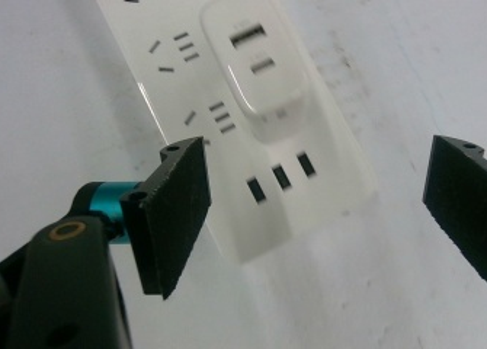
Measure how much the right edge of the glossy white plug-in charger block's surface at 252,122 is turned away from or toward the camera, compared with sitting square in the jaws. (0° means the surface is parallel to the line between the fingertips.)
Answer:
4° away from the camera
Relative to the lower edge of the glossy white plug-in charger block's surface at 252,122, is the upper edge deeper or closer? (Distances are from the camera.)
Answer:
deeper
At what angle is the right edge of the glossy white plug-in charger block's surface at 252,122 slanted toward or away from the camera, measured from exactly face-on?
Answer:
3° toward the camera
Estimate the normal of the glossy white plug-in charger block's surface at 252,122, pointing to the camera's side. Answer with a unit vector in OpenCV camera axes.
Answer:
[-0.08, -0.12, -0.99]
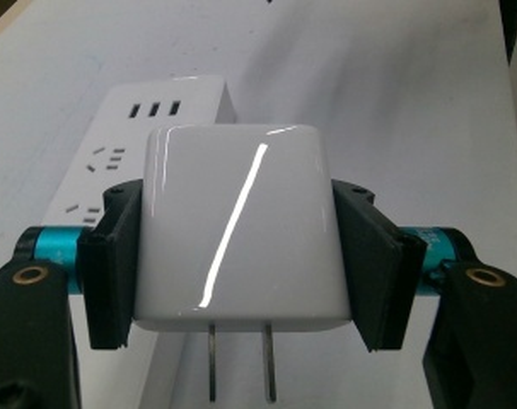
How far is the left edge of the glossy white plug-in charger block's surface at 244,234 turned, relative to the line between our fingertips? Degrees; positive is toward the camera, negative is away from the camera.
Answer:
0
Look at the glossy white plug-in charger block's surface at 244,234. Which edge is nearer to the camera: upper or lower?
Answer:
the lower edge
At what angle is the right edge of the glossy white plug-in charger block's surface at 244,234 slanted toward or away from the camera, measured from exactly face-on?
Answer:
7° away from the camera
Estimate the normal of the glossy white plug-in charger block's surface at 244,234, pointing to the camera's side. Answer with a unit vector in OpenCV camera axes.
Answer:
[0.14, -0.42, -0.90]
